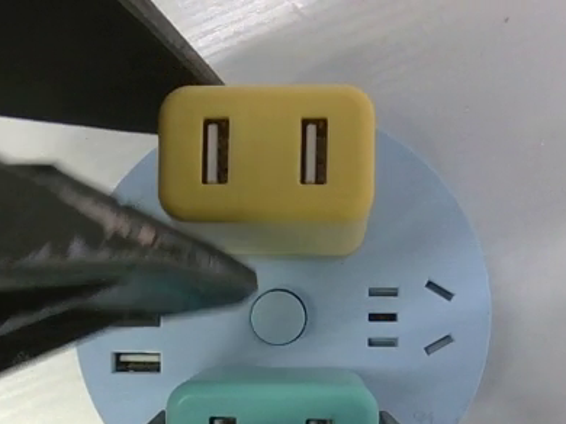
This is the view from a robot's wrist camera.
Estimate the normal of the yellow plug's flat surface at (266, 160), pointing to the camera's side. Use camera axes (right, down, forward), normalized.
x=-0.04, y=-0.17, z=-0.98
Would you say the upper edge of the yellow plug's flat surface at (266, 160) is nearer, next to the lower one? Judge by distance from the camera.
nope
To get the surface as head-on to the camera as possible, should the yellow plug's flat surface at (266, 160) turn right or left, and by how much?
turn it 4° right
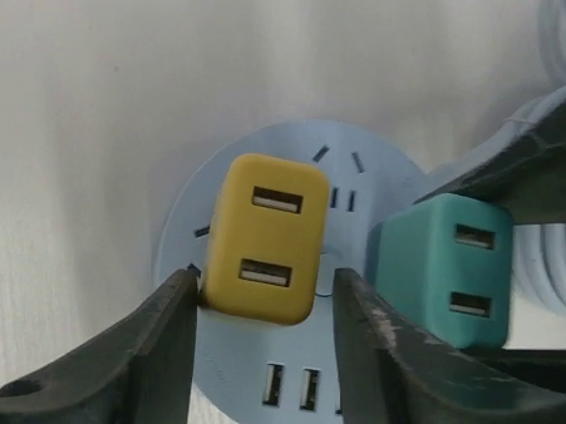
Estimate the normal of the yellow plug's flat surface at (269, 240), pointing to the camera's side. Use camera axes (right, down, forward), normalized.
x=0.21, y=-0.19, z=-0.96
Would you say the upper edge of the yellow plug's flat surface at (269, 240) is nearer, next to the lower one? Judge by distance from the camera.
nope
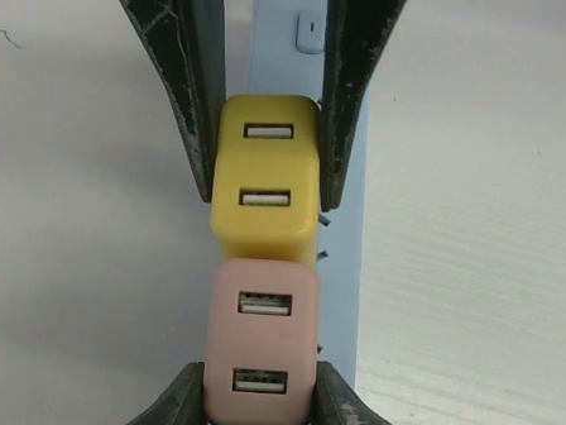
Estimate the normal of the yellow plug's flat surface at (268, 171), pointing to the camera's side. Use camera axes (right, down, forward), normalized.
x=0.02, y=-0.37, z=-0.93
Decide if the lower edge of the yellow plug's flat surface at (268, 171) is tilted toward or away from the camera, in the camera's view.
toward
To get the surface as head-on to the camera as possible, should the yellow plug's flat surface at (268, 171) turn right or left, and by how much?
0°
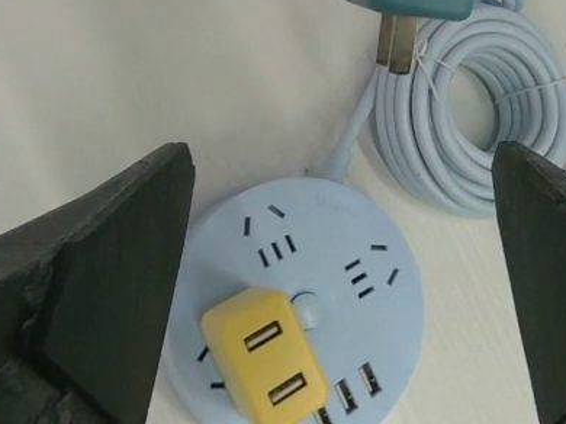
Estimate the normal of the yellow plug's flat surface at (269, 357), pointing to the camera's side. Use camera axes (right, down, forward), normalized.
x=0.26, y=-0.12, z=-0.96
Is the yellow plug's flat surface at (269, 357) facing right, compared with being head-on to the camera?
yep
